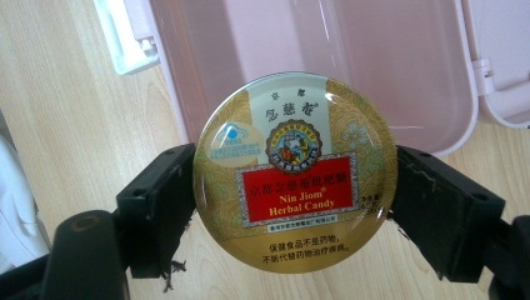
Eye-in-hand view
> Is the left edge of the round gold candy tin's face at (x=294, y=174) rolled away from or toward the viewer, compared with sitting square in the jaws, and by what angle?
toward by 2 deg
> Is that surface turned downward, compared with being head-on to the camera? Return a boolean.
true
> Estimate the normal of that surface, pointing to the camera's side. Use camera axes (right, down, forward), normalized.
x=0.05, y=0.18, z=-0.98
